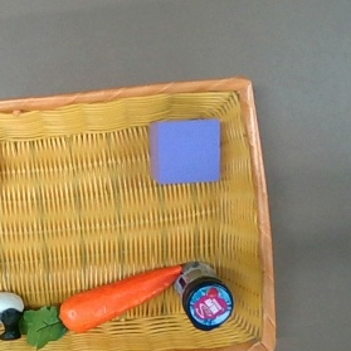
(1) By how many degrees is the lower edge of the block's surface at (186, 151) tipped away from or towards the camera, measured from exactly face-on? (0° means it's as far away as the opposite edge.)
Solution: away by 1 degree
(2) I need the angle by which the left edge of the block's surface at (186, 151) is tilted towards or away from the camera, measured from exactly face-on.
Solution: towards by 10 degrees
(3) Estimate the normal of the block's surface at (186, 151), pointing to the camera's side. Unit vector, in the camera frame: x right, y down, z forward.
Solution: x=0.16, y=0.06, z=-0.99
